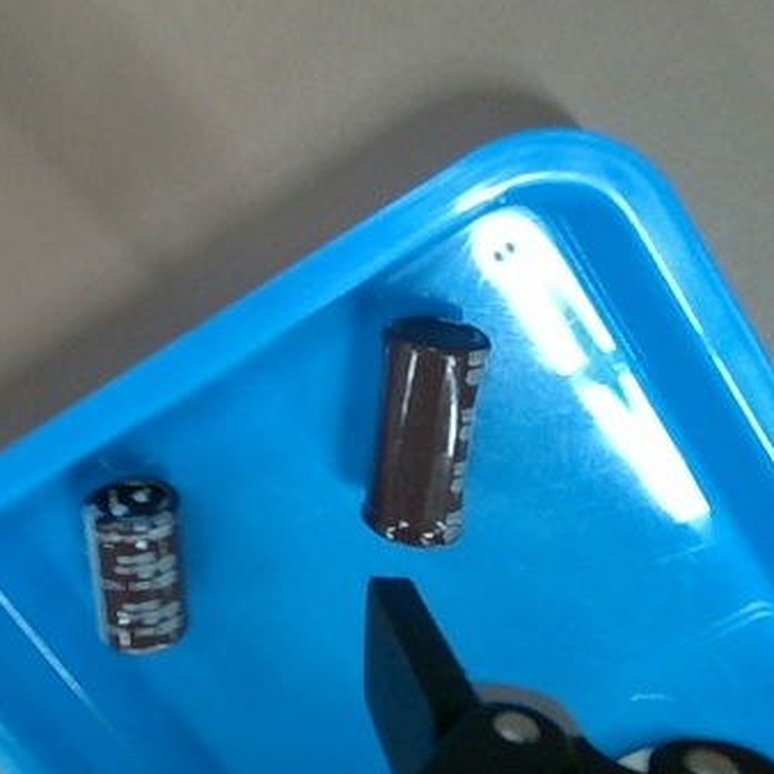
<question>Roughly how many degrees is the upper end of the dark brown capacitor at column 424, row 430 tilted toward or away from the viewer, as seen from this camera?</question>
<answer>toward by 25 deg</answer>
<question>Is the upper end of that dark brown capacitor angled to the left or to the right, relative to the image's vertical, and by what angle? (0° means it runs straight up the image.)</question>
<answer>right by 8 deg</answer>
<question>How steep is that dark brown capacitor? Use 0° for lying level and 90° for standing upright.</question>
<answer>0 deg</answer>
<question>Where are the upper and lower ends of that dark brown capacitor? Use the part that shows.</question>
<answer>column 439, row 319 and column 408, row 544</answer>
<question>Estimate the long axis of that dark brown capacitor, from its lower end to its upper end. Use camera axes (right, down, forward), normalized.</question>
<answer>x=0.12, y=-0.92, z=-0.37</answer>
